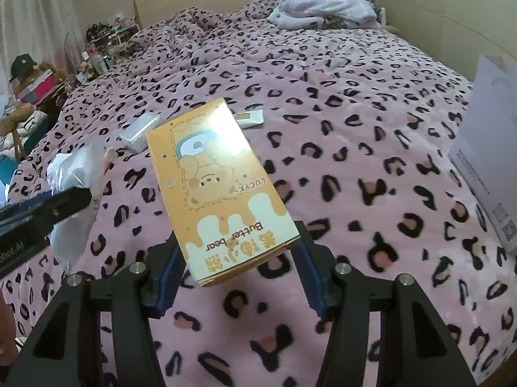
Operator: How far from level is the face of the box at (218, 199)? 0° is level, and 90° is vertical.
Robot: 20 degrees.
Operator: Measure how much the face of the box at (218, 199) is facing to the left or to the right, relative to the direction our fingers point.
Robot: Left by 8 degrees.
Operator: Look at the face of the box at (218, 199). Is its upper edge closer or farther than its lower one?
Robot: Farther.
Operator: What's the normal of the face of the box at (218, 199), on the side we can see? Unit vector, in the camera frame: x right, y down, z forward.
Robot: (-0.02, -0.29, -0.96)
